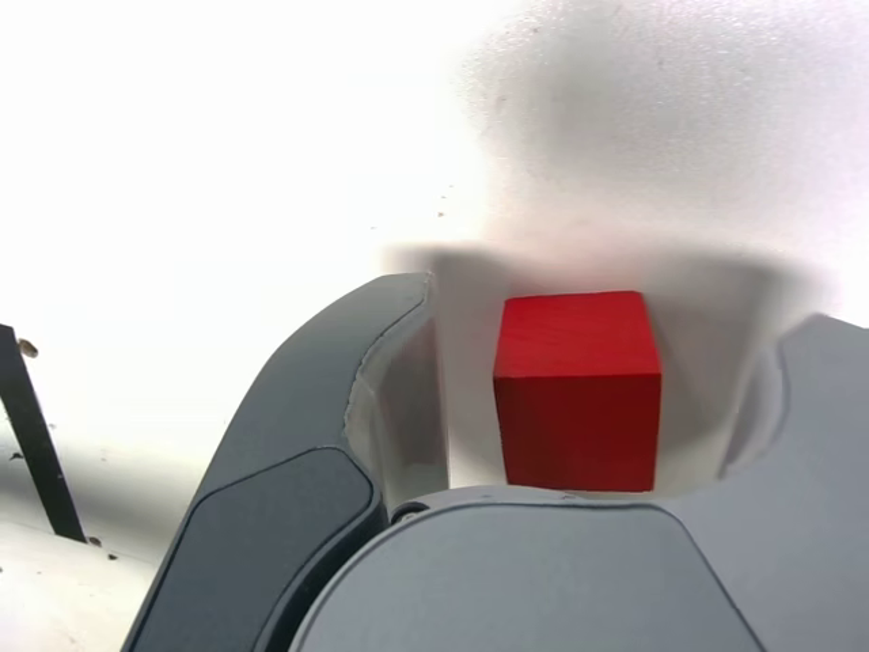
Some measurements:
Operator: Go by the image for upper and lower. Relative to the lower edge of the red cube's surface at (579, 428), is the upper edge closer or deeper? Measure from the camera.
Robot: Closer
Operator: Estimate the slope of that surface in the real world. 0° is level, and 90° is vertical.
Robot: 9 degrees
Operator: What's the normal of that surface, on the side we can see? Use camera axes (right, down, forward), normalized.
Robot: (-0.09, 0.43, -0.90)
